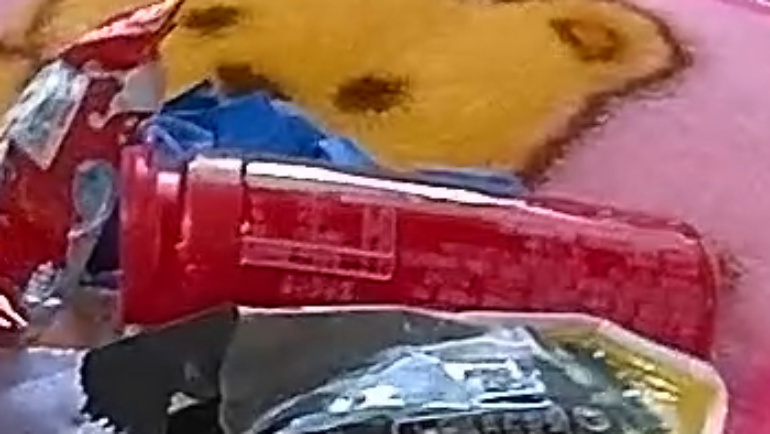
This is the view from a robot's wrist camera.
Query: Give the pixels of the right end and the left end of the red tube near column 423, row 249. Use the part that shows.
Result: column 724, row 288 and column 119, row 224
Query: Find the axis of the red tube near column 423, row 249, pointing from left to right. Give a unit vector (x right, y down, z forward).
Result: x=0.98, y=0.08, z=0.19
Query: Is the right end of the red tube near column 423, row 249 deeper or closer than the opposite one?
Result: deeper
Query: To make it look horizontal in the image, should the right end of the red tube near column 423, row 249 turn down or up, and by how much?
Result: turn it 6 deg up
